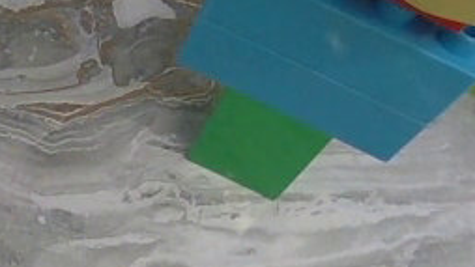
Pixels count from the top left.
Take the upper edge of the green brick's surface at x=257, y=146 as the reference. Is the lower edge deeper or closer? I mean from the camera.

Deeper

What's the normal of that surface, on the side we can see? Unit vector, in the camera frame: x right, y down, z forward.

[-0.27, 0.70, -0.66]

